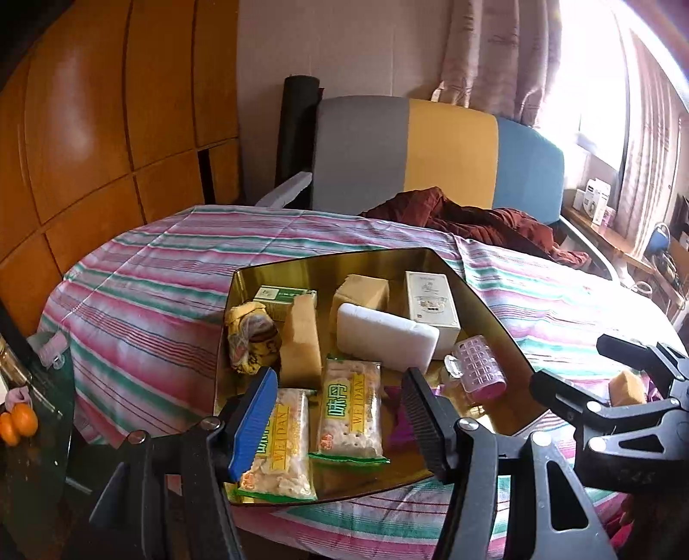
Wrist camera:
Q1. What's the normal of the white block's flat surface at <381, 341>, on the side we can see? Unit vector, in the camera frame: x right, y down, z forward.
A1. [-0.32, 0.40, -0.86]

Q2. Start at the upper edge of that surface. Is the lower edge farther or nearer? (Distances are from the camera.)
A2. farther

